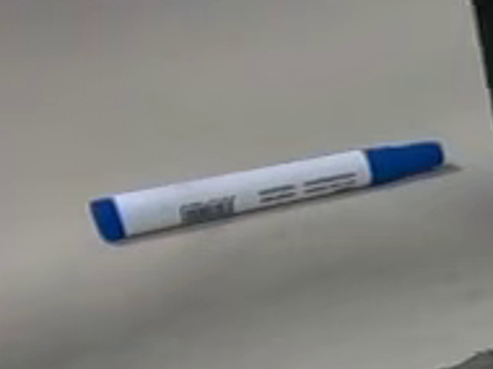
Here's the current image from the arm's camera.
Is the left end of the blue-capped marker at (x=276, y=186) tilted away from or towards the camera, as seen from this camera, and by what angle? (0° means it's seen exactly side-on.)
13 deg towards
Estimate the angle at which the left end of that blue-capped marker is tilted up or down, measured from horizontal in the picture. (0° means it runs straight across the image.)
11 deg down
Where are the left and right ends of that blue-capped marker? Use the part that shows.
(x=95, y=223) and (x=443, y=153)
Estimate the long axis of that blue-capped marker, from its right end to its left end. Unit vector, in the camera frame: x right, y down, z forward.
[-0.95, 0.23, -0.20]
